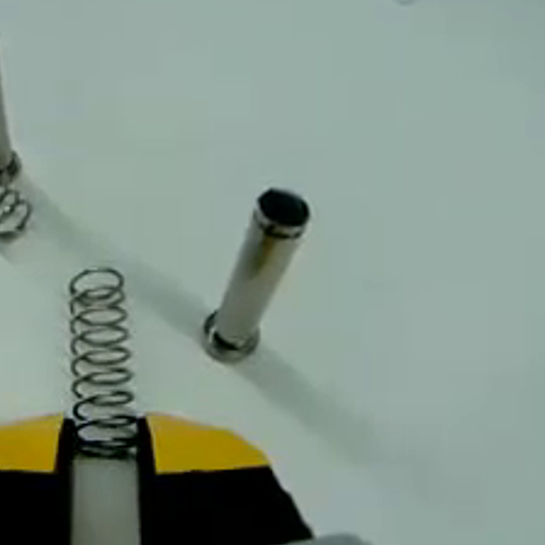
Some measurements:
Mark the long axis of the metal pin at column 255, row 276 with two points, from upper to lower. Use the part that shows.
column 290, row 191 and column 217, row 358
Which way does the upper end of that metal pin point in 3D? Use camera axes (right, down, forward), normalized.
(0.26, -0.55, -0.79)
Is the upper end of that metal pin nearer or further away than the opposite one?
nearer
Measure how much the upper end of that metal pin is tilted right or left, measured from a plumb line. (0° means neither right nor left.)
0°
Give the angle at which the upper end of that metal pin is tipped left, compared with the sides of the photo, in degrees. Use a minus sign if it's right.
-23
